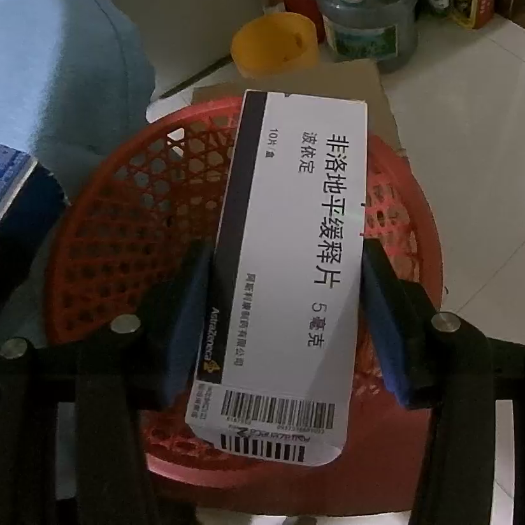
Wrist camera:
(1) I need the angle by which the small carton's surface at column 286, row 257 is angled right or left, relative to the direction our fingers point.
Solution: 1 degree left.
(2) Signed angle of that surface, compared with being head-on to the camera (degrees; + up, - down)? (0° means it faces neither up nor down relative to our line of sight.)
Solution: 12
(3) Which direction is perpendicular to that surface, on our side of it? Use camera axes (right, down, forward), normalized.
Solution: x=-0.05, y=-0.20, z=-0.98
